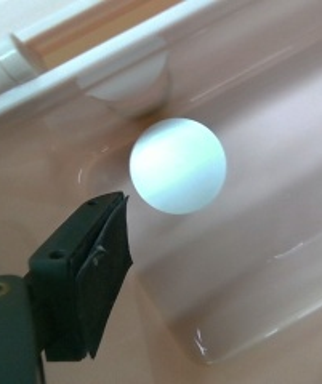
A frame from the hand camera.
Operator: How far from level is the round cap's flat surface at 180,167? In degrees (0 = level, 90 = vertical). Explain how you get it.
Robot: Normal (right, down, forward): [-0.08, 0.19, -0.98]
Up: [-0.04, 0.13, -0.99]
Result: 4°
